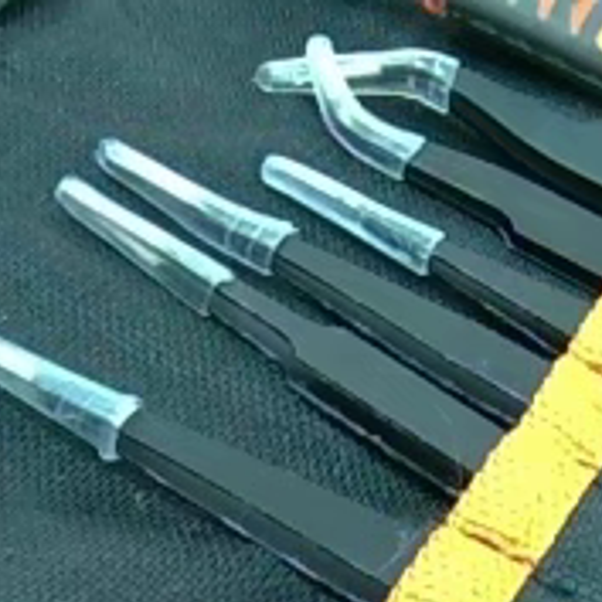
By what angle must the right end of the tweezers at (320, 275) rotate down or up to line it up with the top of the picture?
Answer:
Turn it up by 28 deg.
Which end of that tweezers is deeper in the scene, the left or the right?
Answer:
Left.
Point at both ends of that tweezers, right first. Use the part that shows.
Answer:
(534, 392) and (95, 154)
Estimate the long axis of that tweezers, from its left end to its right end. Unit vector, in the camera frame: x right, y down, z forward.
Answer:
[0.86, 0.45, -0.26]
